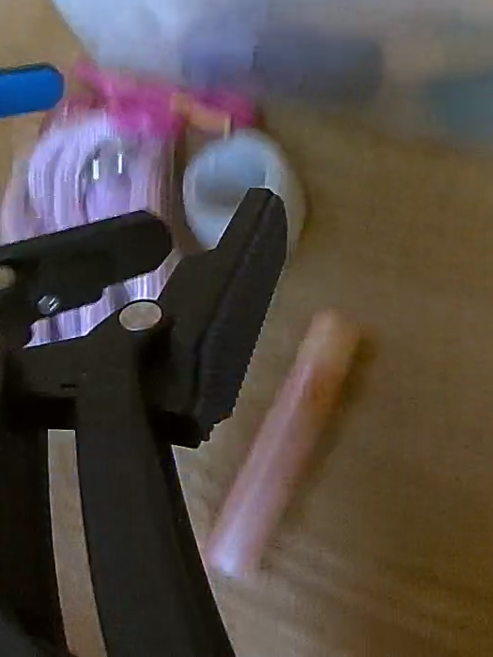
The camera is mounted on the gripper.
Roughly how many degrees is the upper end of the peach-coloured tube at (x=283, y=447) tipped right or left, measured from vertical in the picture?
Right by 26°

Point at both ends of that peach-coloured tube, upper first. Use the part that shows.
(x=346, y=316) and (x=221, y=574)

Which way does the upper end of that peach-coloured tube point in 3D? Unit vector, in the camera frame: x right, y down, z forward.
[0.47, -0.86, 0.18]

